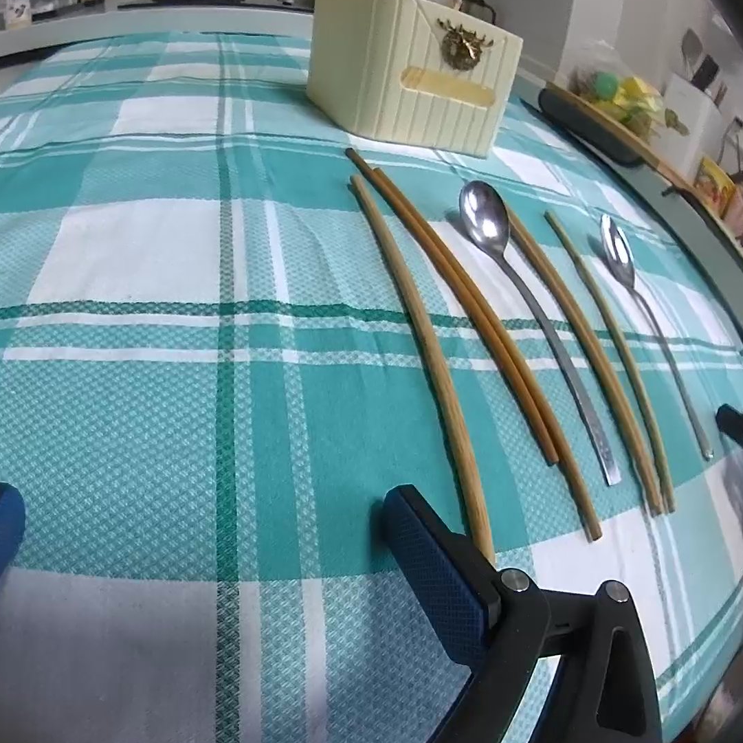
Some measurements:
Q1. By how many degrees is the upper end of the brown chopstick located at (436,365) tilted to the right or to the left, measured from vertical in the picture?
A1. Left by 19 degrees

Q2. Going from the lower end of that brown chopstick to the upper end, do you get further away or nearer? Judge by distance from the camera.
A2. Further away

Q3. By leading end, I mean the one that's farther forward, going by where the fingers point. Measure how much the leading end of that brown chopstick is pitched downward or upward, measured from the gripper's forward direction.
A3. Up by 37 degrees

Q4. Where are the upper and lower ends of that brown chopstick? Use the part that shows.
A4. (352,175) and (486,566)

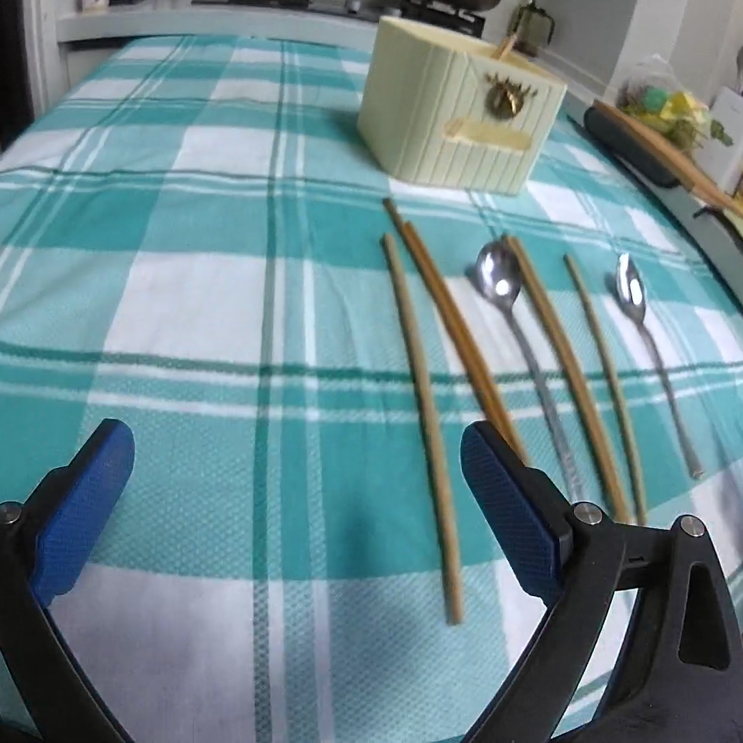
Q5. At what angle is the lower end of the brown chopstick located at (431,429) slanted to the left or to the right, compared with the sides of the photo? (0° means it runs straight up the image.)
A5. Right by 10 degrees

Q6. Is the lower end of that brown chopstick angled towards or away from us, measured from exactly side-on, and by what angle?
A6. Towards by 32 degrees

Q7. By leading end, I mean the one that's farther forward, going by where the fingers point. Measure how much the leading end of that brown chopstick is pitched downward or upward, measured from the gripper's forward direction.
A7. Up by 31 degrees

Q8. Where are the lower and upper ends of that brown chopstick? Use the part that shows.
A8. (457,624) and (386,233)

